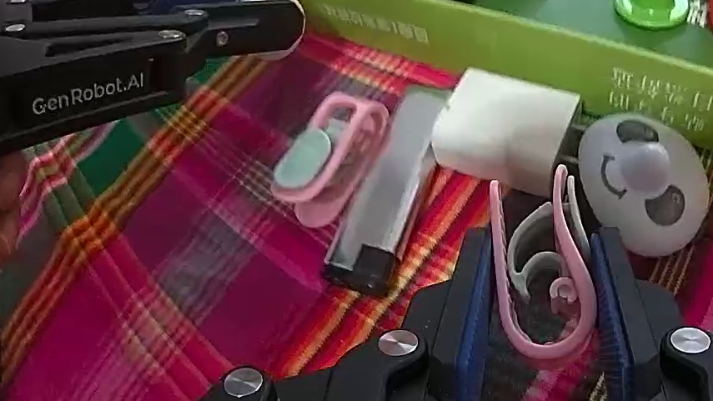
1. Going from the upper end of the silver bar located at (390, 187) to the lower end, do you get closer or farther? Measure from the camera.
Closer.
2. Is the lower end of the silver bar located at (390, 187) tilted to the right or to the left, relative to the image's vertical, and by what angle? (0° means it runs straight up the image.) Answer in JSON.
{"direction": "left", "degrees": 22}
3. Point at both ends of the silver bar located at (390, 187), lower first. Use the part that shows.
(351, 290) and (433, 84)
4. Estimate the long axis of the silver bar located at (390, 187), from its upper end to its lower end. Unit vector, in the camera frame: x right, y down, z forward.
[-0.36, 0.83, -0.42]
